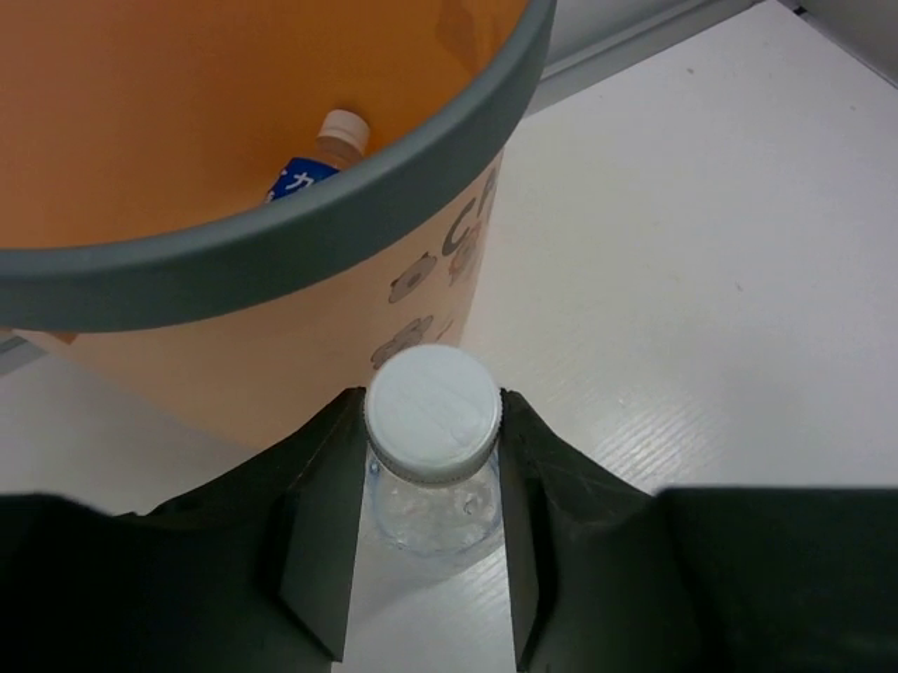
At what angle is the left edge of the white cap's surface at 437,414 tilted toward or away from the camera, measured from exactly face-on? away from the camera by 2°
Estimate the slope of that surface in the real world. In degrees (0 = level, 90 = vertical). 3°
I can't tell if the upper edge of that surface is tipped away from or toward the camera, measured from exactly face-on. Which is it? away from the camera
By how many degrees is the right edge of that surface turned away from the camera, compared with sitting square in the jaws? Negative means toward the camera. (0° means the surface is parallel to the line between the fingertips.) -1
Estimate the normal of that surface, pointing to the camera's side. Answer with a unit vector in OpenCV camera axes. (-0.02, -0.46, -0.89)
